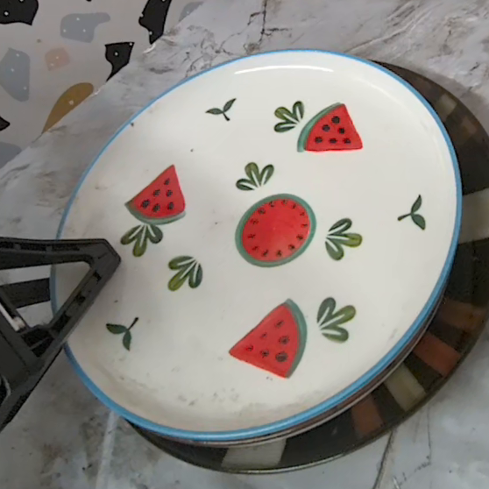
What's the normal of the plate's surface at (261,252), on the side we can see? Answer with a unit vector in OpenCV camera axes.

[-0.33, -0.51, -0.80]

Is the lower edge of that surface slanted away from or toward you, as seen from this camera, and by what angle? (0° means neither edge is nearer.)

toward by 31°

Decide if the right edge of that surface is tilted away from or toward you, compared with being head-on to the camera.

toward

